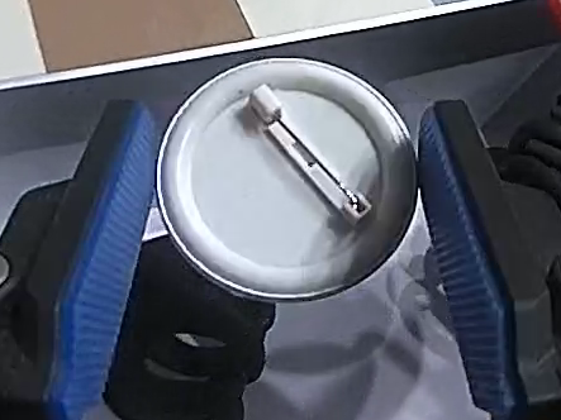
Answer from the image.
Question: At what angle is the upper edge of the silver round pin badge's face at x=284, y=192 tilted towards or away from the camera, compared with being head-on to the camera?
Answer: 16 degrees away from the camera

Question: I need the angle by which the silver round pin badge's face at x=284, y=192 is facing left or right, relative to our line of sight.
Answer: 1 degree right

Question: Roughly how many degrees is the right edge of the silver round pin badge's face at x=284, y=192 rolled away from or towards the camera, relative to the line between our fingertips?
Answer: 0 degrees

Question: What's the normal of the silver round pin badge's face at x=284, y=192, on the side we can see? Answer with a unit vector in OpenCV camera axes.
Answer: [0.02, -0.25, -0.97]

